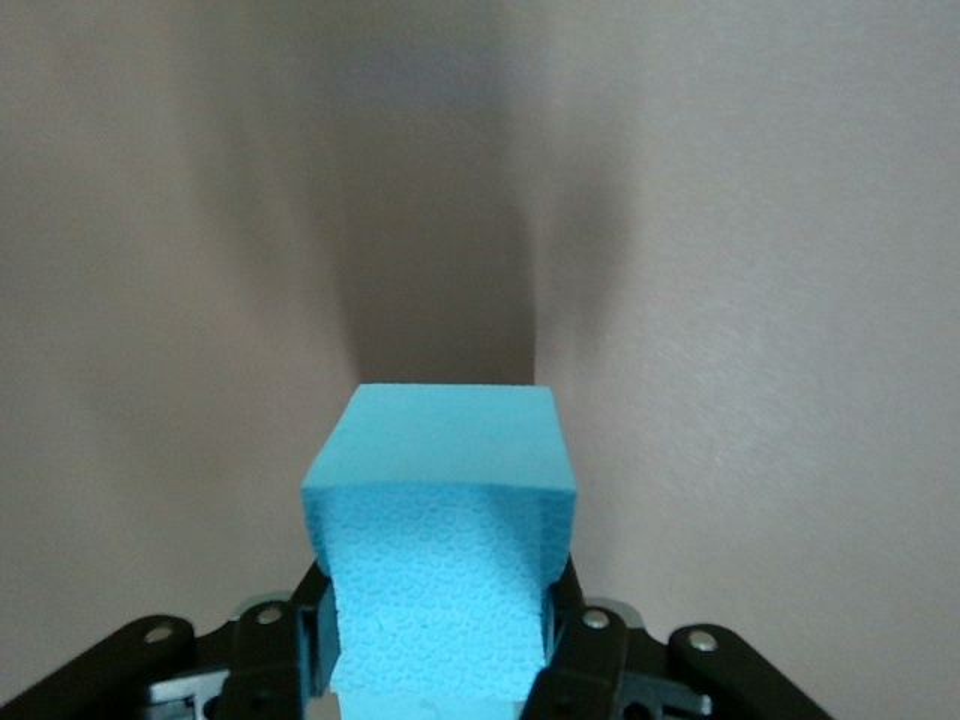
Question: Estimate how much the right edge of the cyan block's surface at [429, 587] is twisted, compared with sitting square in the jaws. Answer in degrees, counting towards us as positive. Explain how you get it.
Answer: Normal (right, down, forward): [-0.03, 0.28, -0.96]
Line between the fingertips: [1.00, -0.02, -0.01]
Result: 1

